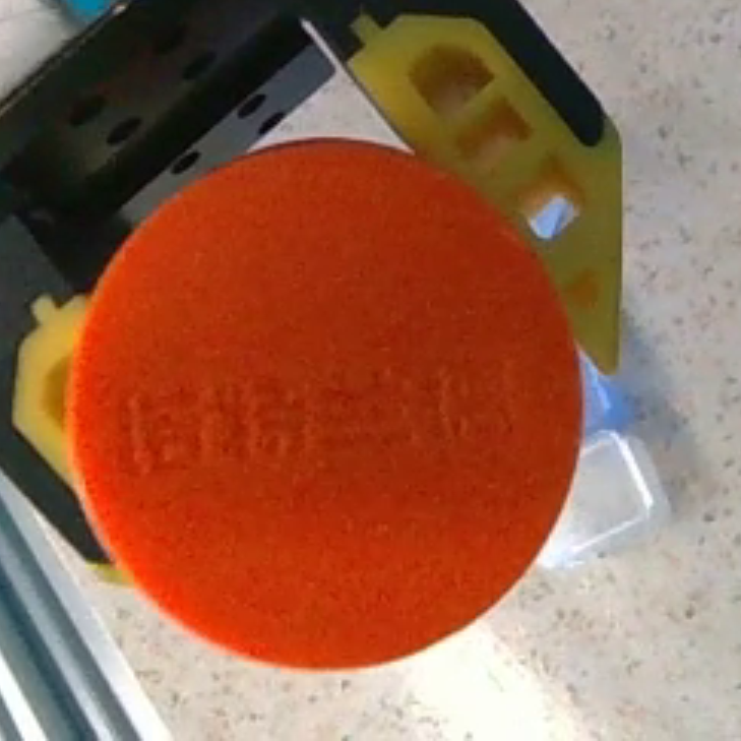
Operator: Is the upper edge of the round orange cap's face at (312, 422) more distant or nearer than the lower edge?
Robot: nearer
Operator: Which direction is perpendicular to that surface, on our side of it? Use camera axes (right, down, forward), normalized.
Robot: (0.01, 0.14, -0.99)
